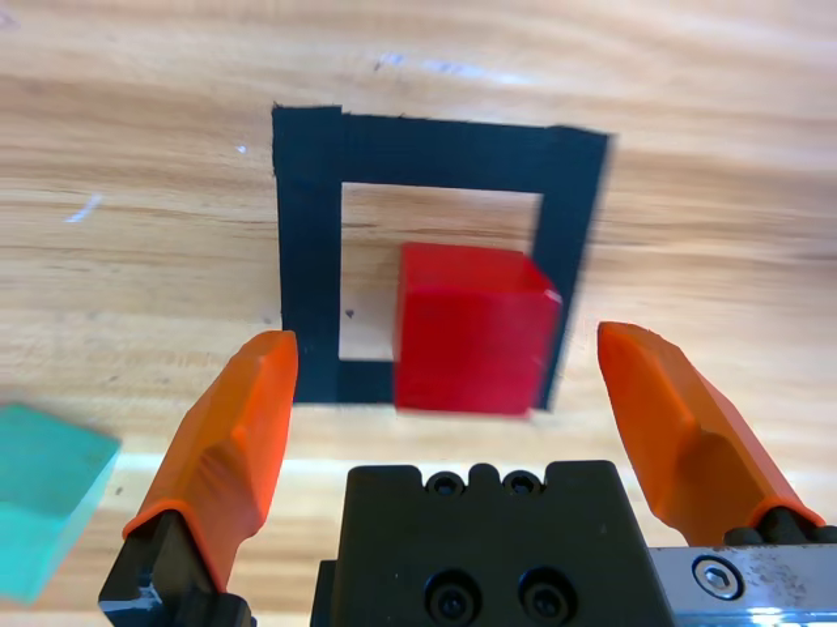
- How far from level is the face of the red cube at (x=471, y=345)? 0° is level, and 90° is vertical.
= 0°
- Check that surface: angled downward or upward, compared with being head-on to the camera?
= downward
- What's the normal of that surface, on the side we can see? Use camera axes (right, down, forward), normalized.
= x=0.06, y=0.42, z=-0.91
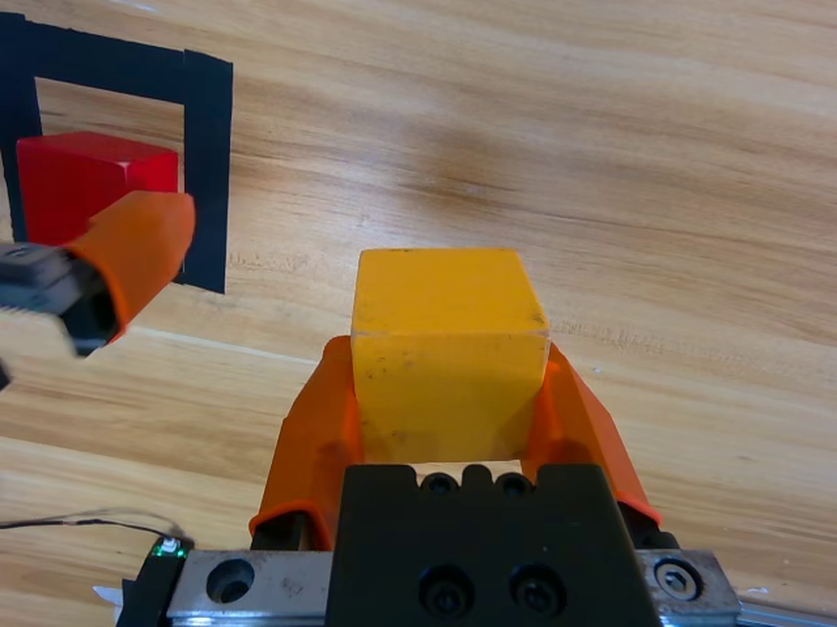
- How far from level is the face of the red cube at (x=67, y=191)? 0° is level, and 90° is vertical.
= 1°
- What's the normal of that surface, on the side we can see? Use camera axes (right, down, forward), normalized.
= x=-0.07, y=0.41, z=-0.91
